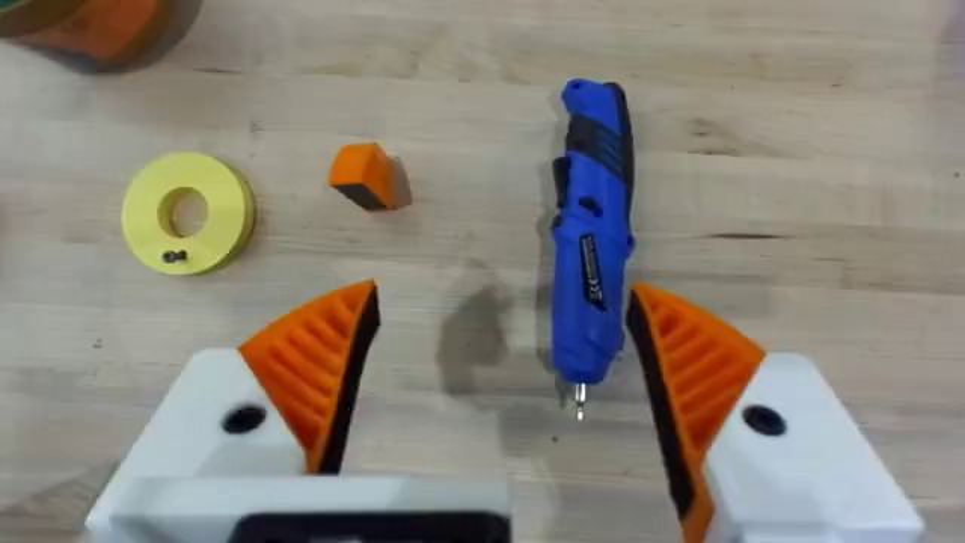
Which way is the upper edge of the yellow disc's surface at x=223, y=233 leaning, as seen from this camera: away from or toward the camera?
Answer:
away
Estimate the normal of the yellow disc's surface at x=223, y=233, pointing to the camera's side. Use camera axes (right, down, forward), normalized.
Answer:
x=-0.05, y=-0.07, z=-1.00
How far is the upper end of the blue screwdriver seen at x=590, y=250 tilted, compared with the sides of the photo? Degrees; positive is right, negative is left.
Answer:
4
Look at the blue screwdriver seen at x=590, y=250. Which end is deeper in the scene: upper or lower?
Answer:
the upper end
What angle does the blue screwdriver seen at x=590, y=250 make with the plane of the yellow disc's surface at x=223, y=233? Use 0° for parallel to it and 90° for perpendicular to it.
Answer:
2°
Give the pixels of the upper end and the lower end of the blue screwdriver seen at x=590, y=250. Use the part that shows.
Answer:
x=601, y=79 and x=580, y=418
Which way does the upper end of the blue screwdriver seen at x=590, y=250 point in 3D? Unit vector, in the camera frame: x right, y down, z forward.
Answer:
x=0.09, y=-0.99, z=0.11
